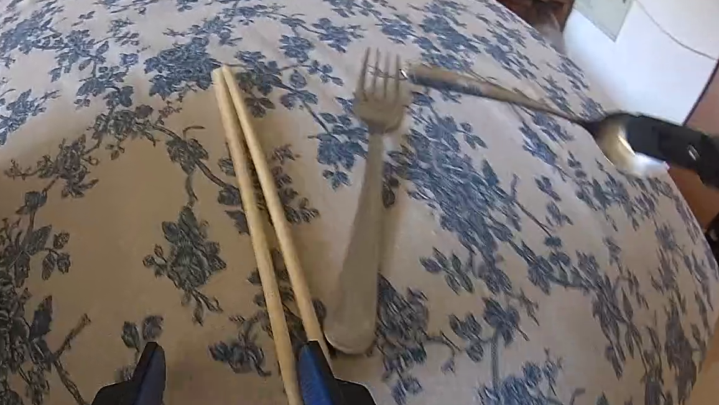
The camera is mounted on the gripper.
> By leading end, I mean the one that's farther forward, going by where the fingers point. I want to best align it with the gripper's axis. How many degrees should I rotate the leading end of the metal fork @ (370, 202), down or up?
turn it 46 degrees down
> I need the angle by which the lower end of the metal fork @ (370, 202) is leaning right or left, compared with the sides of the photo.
8 degrees left
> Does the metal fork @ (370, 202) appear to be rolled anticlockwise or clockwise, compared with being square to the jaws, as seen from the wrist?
clockwise
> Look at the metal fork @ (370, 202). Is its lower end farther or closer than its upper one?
closer
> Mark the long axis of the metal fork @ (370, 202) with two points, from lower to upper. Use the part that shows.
(342, 352) and (384, 50)
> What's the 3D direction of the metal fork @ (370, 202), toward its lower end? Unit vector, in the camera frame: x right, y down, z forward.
x=-0.13, y=0.75, z=-0.65
